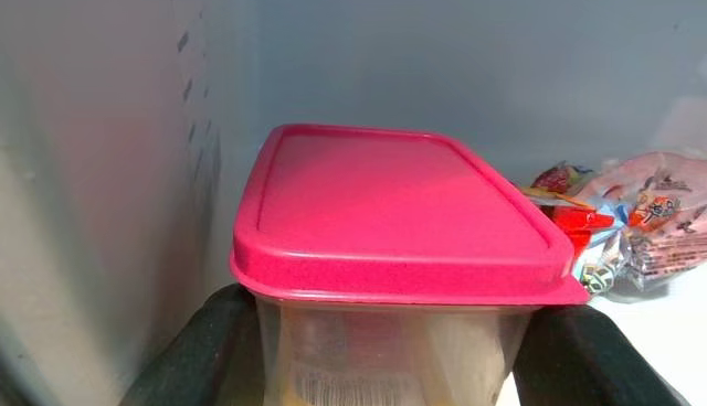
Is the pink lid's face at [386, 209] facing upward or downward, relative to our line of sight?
upward

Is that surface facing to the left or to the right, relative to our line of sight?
to the right

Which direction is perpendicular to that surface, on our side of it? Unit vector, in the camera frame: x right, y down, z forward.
x=0.08, y=-0.93, z=-0.37

